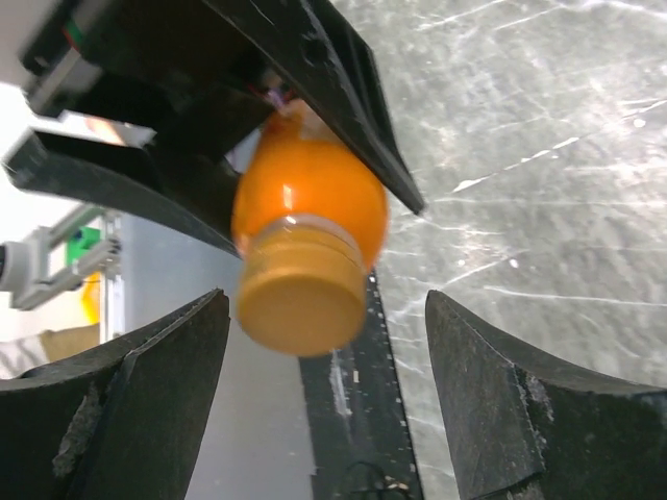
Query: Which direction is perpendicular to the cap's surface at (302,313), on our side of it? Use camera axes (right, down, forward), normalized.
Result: (0.06, 0.55, -0.83)
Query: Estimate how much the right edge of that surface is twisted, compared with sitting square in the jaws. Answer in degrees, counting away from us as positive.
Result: 5
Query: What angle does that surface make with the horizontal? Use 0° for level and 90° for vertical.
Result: 58°
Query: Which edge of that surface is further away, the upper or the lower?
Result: lower
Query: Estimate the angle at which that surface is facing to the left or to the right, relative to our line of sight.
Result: 0°
